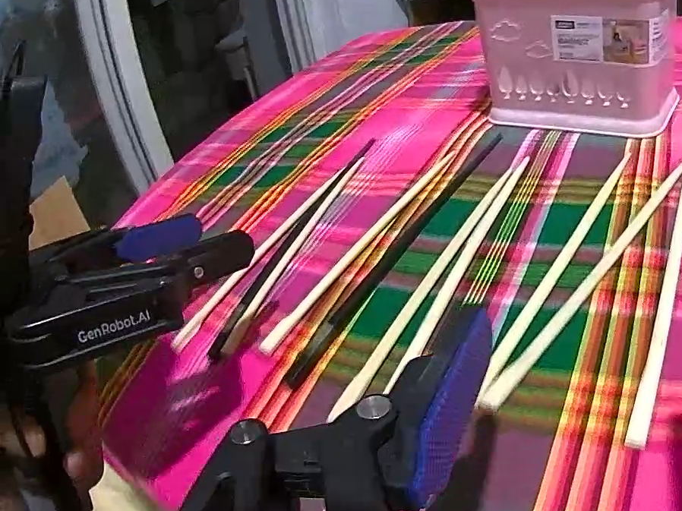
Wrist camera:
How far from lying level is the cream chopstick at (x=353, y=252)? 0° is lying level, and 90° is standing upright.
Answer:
0°
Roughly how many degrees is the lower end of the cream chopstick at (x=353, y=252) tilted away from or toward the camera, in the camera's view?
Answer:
29° toward the camera
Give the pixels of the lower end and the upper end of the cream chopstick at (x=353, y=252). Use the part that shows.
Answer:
(x=263, y=354) and (x=451, y=155)
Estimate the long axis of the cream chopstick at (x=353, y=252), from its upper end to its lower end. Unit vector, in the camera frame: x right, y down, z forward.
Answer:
x=-0.65, y=0.63, z=-0.43
